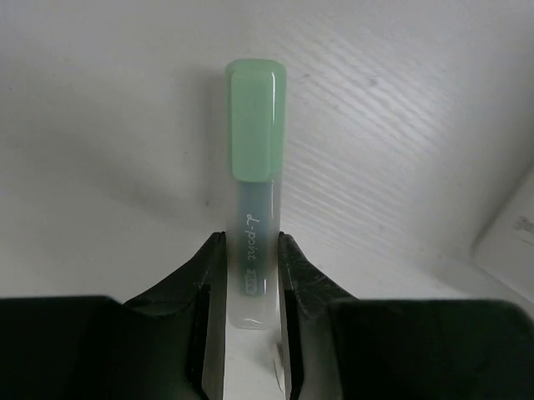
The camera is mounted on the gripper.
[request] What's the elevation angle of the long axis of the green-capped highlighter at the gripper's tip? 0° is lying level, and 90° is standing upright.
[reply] 4 degrees
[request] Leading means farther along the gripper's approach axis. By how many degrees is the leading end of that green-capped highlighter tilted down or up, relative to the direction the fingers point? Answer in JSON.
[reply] {"direction": "up", "degrees": 59}
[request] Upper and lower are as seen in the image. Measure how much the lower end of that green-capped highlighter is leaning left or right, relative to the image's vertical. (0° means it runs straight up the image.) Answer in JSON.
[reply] {"direction": "left", "degrees": 1}
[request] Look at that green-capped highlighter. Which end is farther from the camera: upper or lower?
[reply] lower
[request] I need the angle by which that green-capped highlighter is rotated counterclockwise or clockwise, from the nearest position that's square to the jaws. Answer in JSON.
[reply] {"direction": "clockwise", "degrees": 2}
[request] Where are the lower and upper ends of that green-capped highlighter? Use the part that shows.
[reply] column 252, row 328 and column 256, row 59
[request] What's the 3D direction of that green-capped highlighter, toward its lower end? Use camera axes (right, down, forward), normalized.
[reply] (-0.03, 0.94, 0.33)
